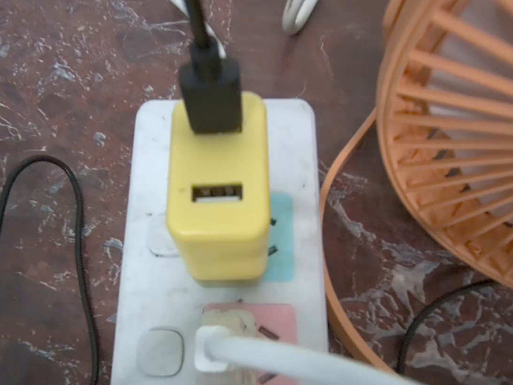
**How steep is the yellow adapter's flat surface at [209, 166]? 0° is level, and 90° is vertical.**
2 degrees

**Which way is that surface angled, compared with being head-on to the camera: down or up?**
Up

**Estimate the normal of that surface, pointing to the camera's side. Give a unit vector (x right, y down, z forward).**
(0.03, -0.46, -0.89)

